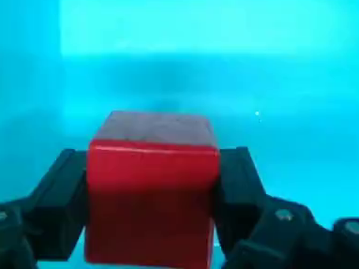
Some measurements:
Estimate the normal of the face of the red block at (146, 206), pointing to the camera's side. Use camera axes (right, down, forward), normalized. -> x=-0.01, y=0.38, z=-0.93
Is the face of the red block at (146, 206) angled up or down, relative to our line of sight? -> down
